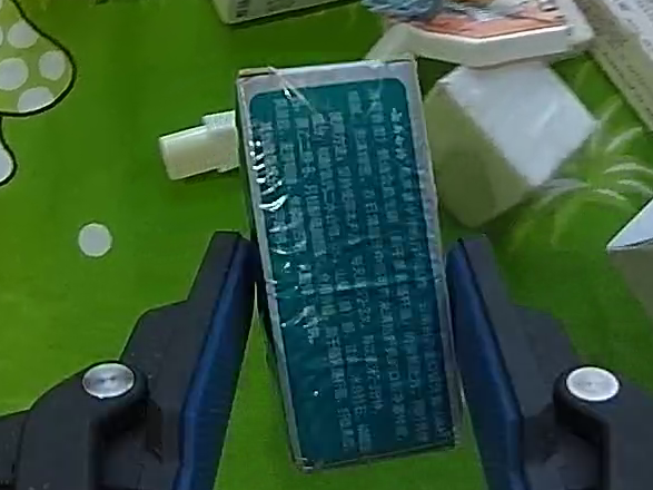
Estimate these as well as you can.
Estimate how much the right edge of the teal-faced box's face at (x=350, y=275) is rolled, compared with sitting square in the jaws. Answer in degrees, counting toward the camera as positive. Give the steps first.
Normal (right, down, forward): x=0.12, y=0.07, z=-0.99
Line between the fingertips: x=1.00, y=0.01, z=-0.01
Result: -7
